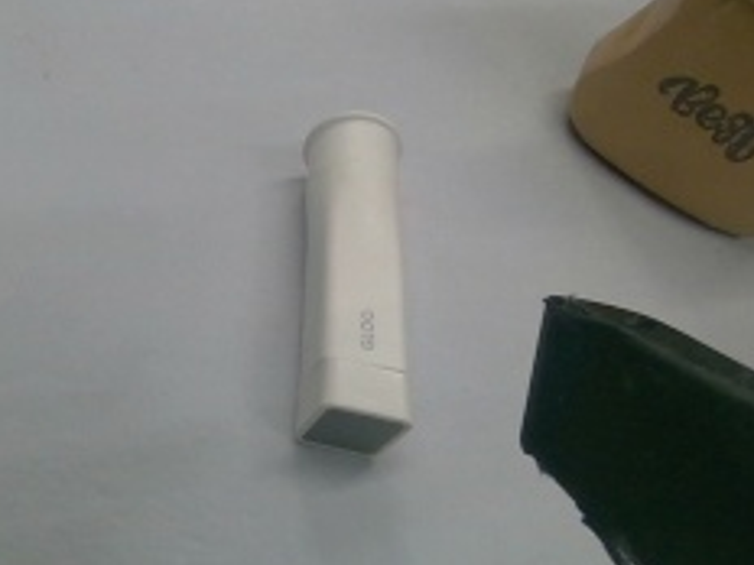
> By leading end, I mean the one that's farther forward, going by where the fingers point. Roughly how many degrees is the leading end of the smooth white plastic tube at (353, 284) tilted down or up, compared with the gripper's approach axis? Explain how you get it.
Ends: upper (351, 114); lower (355, 452)
Axis, lower to upper (right, down, forward): x=-0.03, y=-0.79, z=0.61
Fingers: x=-0.29, y=-0.25, z=0.92
Result: 39 degrees up
